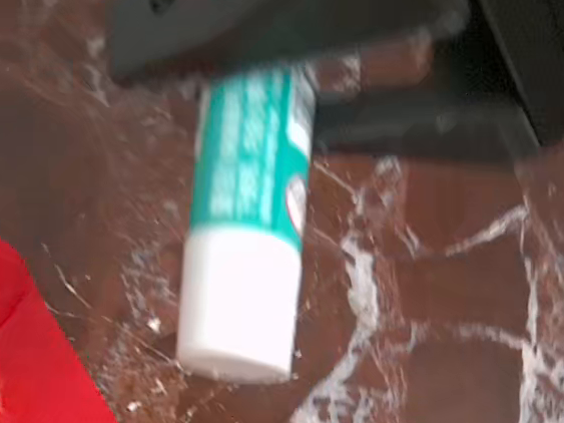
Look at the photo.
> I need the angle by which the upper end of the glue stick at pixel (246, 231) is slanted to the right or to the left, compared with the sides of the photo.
To the right by 6°
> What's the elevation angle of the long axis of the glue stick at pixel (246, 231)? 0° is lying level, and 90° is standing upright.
21°
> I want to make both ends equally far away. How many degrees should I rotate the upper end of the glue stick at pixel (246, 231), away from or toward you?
Turn it toward me by 21°
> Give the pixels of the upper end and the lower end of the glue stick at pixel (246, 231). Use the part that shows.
(264, 58) and (230, 380)
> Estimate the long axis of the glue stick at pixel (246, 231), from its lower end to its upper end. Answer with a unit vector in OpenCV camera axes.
x=0.13, y=-0.92, z=0.37
